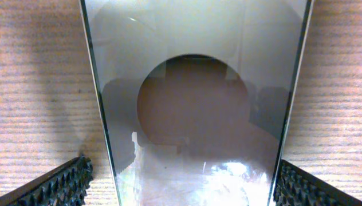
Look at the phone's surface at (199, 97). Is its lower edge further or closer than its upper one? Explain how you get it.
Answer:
Normal (right, down, forward): (-0.03, 0.35, -0.94)
Result: Further.
